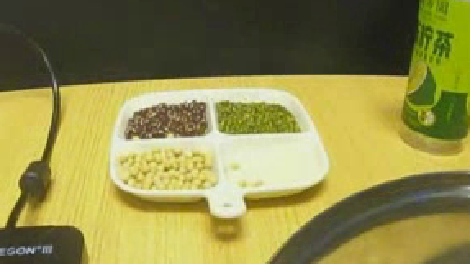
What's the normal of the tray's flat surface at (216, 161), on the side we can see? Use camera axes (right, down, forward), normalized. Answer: [-0.03, -0.86, -0.51]
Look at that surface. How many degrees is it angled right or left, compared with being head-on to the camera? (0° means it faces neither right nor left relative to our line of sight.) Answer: Left by 5 degrees
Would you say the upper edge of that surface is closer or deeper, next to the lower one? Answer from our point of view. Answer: Deeper
